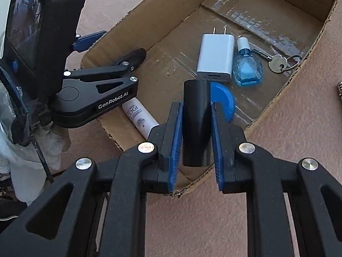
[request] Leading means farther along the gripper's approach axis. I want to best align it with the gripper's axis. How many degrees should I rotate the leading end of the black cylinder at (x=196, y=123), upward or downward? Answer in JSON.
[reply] {"turn": "down", "degrees": 58}
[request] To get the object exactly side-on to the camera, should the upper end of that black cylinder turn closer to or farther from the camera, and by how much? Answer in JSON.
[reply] {"turn": "farther", "degrees": 1}
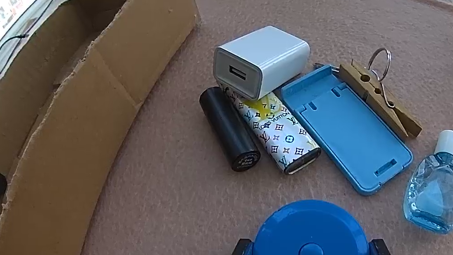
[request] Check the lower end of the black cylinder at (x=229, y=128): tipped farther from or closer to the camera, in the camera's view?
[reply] closer
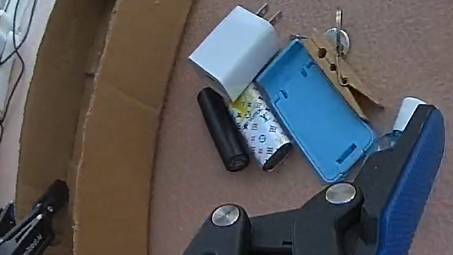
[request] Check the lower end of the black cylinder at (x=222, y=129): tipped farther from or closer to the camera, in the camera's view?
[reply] closer
